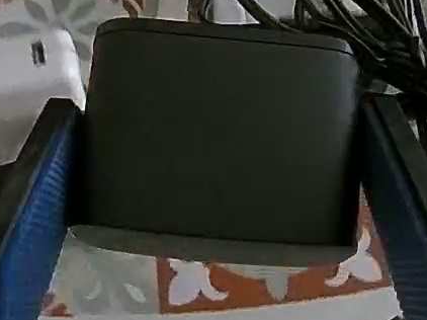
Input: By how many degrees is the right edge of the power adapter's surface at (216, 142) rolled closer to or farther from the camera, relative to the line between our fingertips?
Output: Closer by 1°
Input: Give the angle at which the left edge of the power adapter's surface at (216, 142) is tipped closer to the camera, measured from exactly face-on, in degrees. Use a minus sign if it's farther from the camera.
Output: 0
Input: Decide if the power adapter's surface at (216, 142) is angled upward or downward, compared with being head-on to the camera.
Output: Up
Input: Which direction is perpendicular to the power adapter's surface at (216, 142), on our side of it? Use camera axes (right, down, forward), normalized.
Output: (0.00, -0.19, -0.98)
